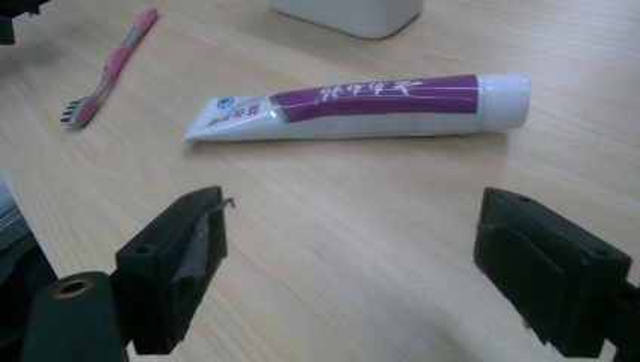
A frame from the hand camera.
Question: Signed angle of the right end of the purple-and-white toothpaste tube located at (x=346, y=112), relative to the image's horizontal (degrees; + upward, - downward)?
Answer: 4

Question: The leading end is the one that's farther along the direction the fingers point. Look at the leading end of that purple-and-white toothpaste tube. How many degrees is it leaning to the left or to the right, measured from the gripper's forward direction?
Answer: left by 73°

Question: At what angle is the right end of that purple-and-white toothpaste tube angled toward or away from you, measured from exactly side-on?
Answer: toward by 16°

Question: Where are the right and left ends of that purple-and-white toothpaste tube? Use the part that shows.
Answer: (x=529, y=100) and (x=180, y=123)

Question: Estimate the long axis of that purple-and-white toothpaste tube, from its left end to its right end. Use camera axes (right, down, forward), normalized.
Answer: [0.95, 0.00, -0.30]

